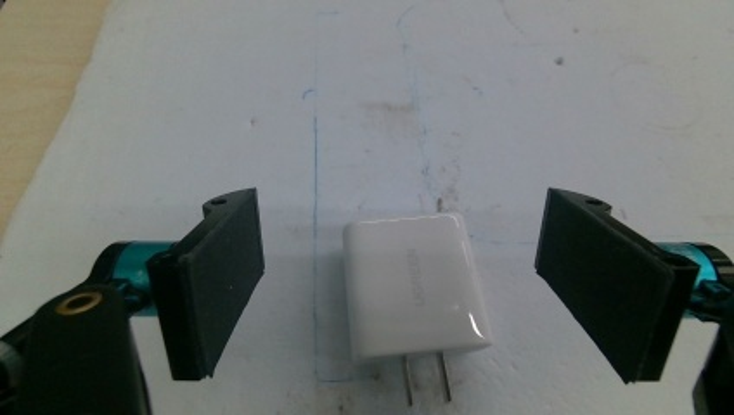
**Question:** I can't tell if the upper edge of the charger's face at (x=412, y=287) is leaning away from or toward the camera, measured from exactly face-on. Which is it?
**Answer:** away

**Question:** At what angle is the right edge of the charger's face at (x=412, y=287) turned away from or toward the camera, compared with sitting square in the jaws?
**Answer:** 1 deg away

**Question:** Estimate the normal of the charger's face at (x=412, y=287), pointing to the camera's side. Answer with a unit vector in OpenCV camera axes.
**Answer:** x=0.02, y=-0.45, z=-0.89

